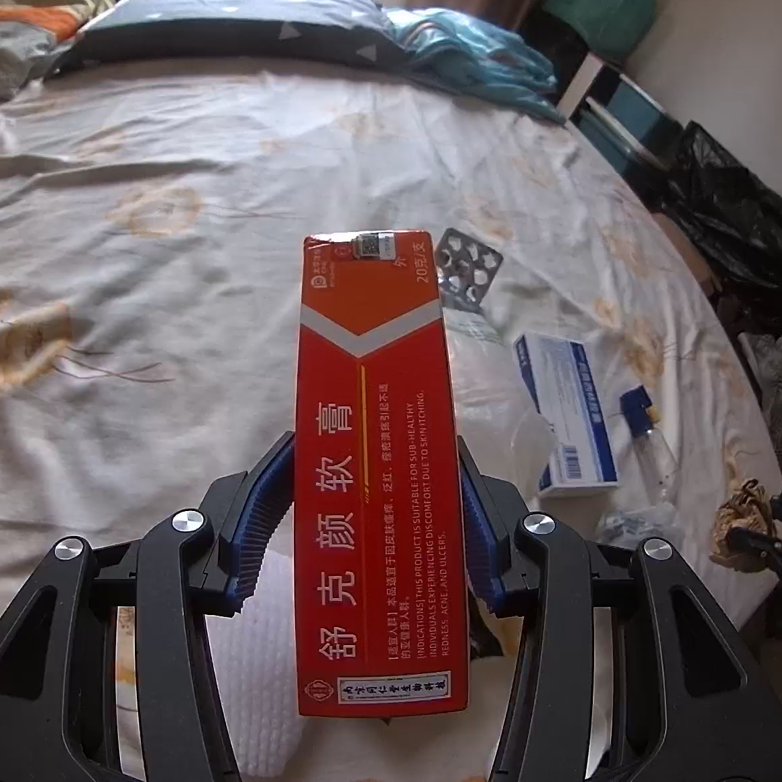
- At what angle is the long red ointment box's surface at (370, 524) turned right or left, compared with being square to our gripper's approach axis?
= 3 degrees left
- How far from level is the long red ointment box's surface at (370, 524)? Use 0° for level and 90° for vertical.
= 15 degrees
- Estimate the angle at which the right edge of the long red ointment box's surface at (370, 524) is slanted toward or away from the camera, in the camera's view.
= 0 degrees
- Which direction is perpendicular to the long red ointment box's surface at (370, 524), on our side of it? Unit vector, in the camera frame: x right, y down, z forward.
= x=0.04, y=-0.36, z=-0.93
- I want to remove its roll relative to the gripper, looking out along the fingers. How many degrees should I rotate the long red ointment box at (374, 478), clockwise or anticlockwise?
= turn it 3 degrees clockwise
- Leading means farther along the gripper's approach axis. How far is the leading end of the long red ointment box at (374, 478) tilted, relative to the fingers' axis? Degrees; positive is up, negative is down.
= 48
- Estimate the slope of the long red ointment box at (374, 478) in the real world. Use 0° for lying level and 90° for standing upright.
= 6 degrees
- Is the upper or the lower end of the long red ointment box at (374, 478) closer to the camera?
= lower
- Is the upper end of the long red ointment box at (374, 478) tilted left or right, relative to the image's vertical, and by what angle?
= 3 degrees left
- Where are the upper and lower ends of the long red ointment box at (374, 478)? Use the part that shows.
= (361, 232) and (386, 718)
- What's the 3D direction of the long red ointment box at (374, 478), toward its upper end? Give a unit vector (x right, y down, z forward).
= x=-0.07, y=-0.93, z=0.35
